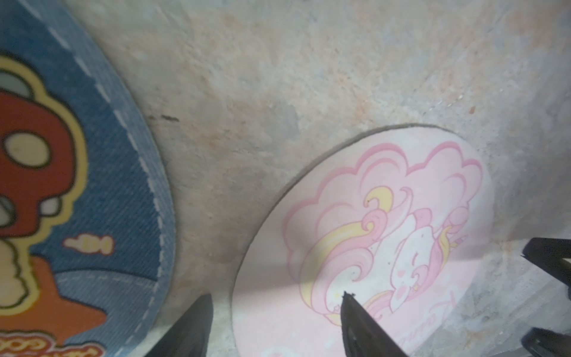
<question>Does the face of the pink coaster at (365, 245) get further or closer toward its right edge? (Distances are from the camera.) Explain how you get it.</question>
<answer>Normal (right, down, forward): [0.29, 0.32, -0.90]
Result: further</answer>
